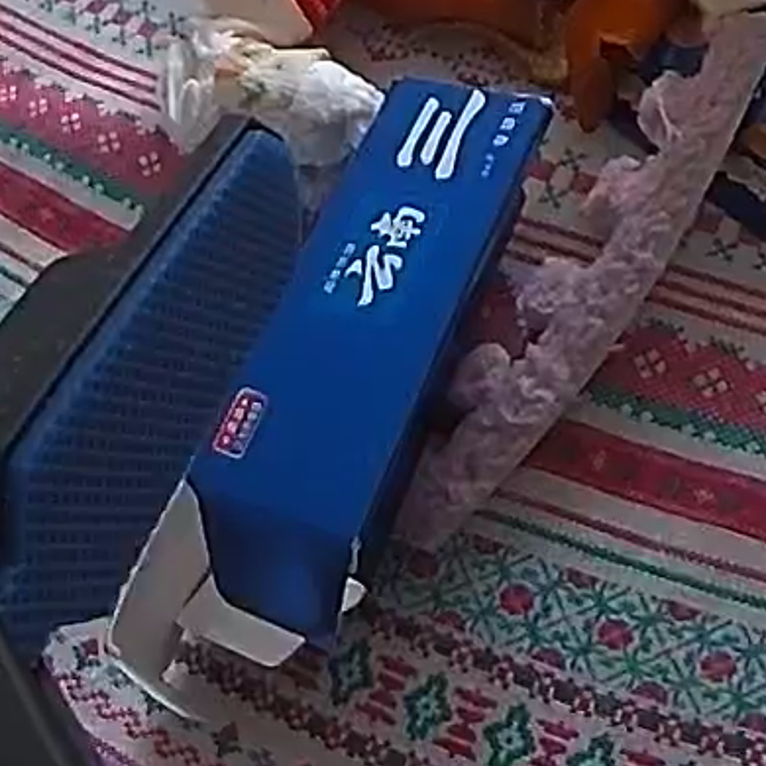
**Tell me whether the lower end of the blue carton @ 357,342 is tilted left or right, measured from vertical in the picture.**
left

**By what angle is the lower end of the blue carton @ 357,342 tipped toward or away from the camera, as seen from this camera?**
23° toward

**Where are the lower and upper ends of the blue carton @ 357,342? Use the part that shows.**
245,615 and 478,68

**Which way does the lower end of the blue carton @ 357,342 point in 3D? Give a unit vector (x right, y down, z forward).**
[-0.36, 0.86, -0.35]

